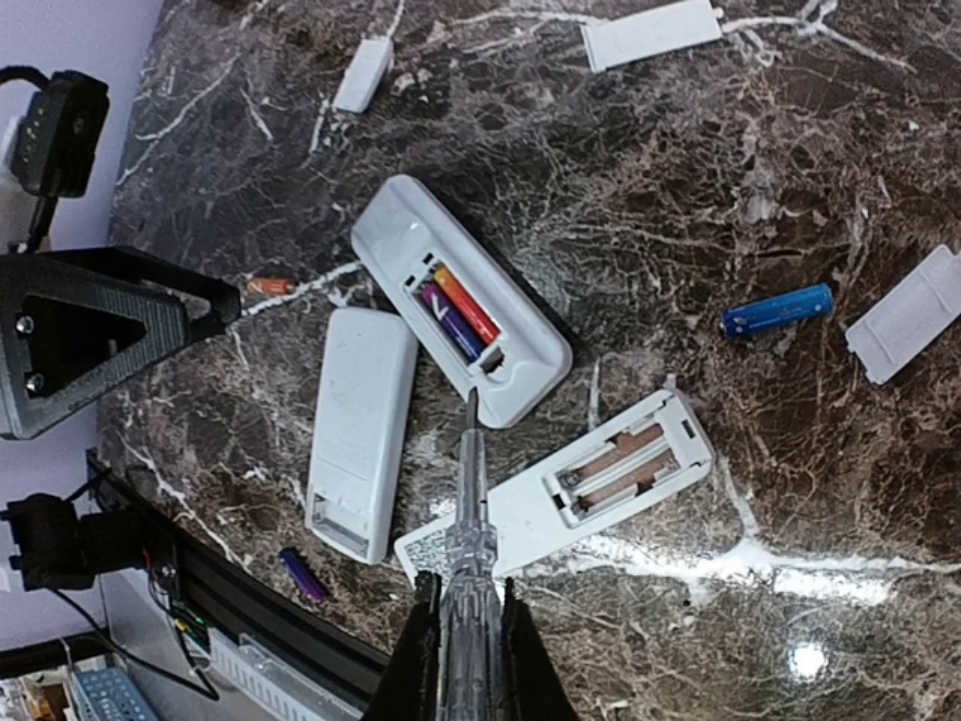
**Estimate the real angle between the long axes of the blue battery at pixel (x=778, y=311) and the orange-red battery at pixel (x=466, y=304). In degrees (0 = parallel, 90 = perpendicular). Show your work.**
Ends: right (x=832, y=297); left (x=724, y=325)
Axis, left to right (right, down, forward): x=0.84, y=-0.22, z=-0.49
Other ends: upper (x=437, y=269); lower (x=494, y=339)
Other axis, lower to upper: x=-0.58, y=-0.73, z=0.36
Result: 60°

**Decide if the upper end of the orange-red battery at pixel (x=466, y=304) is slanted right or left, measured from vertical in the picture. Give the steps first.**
Ends: upper (x=437, y=269); lower (x=494, y=339)
Result: left

